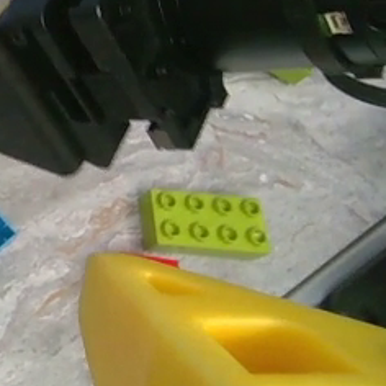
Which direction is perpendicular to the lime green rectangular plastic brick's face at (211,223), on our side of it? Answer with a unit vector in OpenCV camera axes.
(0.40, -0.24, -0.89)

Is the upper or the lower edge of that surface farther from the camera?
Upper.

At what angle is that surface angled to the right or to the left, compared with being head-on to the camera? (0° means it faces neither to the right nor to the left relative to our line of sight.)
25 degrees right.

